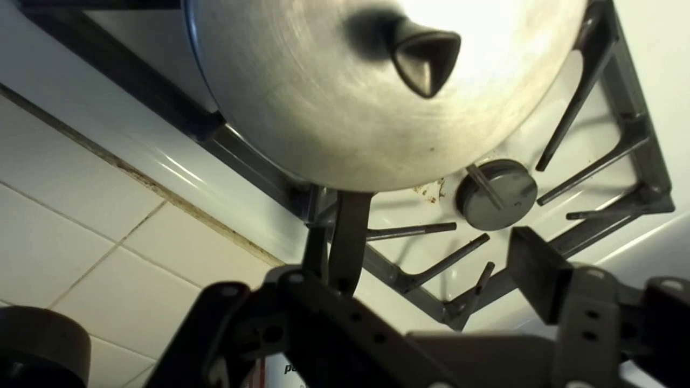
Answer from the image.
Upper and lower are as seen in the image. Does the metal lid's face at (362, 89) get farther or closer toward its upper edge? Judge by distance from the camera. closer
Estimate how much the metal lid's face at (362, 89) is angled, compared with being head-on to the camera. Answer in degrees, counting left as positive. -6
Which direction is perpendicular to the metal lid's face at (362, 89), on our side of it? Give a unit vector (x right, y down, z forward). (0.06, 0.65, -0.76)
